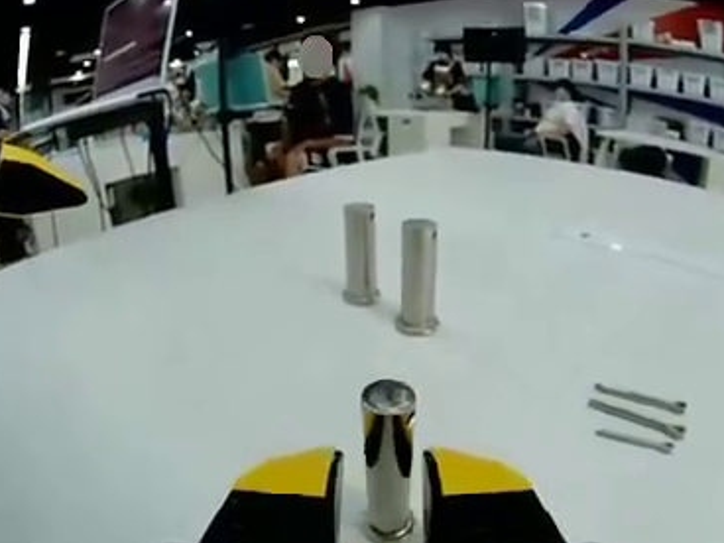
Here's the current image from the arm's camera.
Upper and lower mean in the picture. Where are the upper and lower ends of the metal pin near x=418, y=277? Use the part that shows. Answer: x=419, y=219 and x=416, y=335
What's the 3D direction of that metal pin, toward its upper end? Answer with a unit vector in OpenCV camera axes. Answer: [-0.03, -0.93, -0.36]
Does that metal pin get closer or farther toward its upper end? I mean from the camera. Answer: Closer.
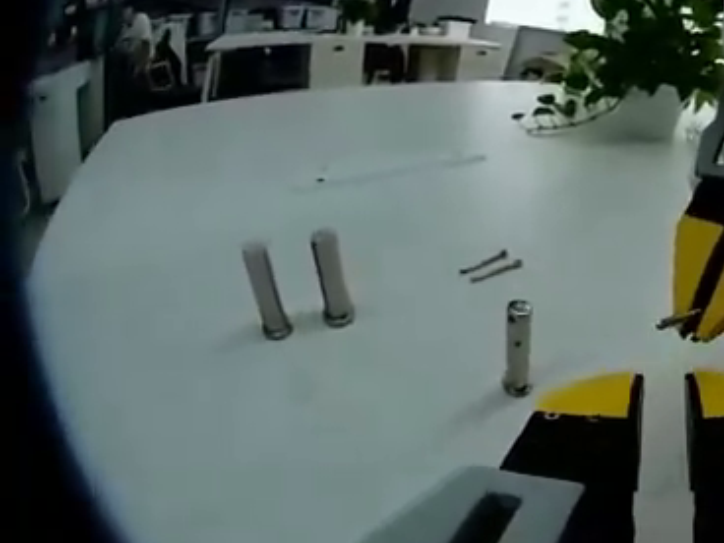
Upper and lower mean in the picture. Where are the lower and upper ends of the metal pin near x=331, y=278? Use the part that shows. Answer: x=343, y=326 and x=321, y=229
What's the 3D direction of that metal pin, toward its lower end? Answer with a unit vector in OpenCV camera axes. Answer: [0.14, 0.84, 0.52]
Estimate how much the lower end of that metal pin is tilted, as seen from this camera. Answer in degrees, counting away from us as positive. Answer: 32
